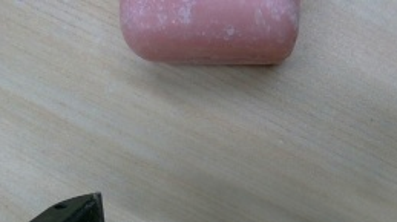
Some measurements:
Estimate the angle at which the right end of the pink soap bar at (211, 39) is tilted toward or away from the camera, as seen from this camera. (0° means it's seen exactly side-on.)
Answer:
Toward the camera by 4 degrees
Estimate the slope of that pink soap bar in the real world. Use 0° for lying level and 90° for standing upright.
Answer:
2 degrees
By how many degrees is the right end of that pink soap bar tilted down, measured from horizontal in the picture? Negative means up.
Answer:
0
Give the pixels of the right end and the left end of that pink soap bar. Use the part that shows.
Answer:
(296, 38) and (123, 40)
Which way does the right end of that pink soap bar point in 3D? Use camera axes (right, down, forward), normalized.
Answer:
x=0.99, y=-0.02, z=-0.10
